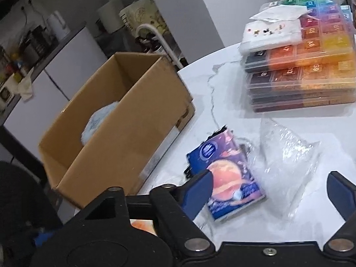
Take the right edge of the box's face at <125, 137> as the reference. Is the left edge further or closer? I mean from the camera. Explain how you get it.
Normal (right, down, forward): x=0.57, y=0.18, z=-0.80
Result: closer

